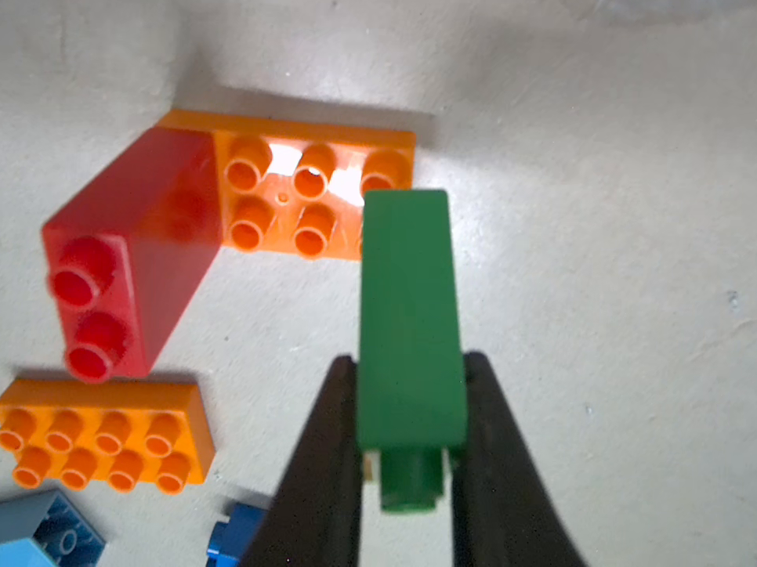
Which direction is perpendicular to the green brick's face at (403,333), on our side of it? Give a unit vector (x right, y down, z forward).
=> (-0.01, -0.49, -0.87)
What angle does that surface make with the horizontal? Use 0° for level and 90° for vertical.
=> 70°
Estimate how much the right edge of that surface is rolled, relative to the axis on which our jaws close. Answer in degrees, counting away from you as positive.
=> 2
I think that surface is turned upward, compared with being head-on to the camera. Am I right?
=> Yes
